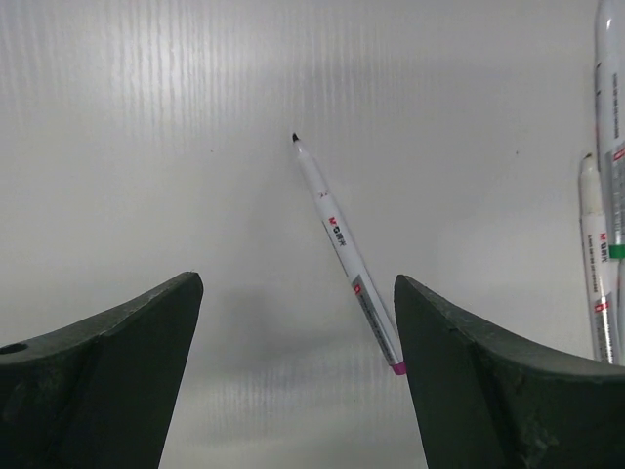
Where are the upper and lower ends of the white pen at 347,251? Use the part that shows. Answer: 293,134 and 404,374
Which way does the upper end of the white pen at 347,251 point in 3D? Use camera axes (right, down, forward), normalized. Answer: [-0.42, -0.90, -0.11]
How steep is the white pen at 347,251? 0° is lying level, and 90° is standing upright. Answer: 1°.
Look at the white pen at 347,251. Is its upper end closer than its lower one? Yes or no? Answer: Yes.
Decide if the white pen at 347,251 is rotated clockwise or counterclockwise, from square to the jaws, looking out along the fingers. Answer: Counterclockwise.
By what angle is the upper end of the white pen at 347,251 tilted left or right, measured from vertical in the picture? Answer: Left by 25°.
